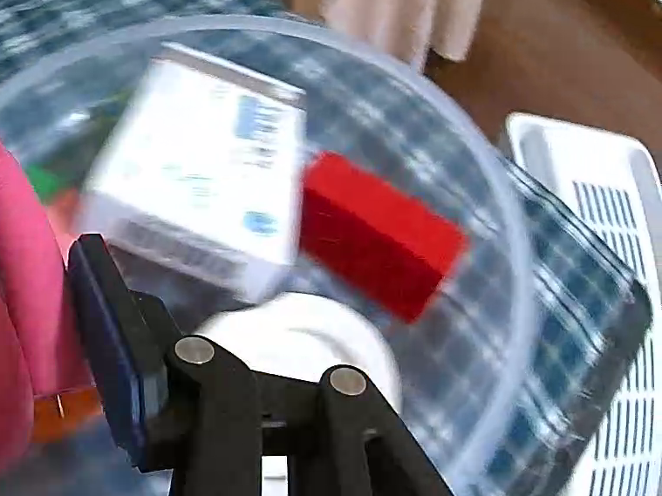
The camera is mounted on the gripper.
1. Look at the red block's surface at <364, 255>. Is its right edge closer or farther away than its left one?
Closer
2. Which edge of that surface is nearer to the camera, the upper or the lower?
Upper
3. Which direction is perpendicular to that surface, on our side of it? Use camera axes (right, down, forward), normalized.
(-0.48, 0.62, -0.62)
